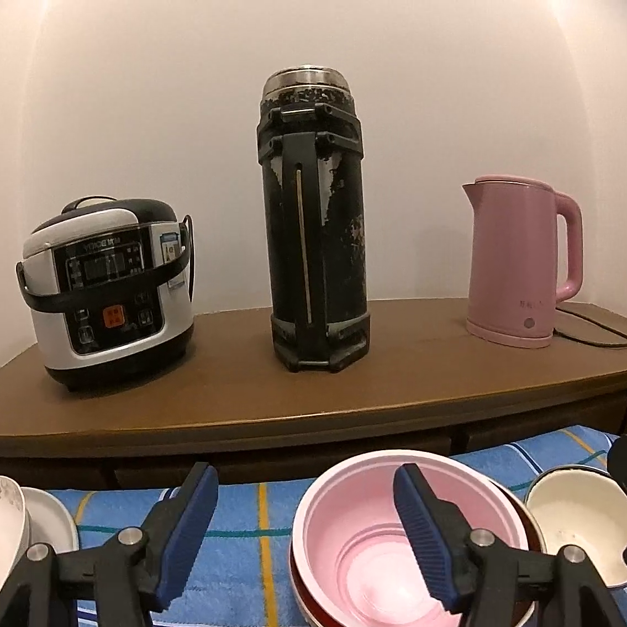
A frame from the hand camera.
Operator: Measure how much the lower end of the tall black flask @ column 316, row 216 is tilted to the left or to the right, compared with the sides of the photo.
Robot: Right by 3 degrees.
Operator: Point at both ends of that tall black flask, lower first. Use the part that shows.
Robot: column 323, row 371 and column 305, row 65
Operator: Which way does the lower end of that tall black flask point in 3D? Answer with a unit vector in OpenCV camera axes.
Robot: [0.05, 0.97, 0.23]
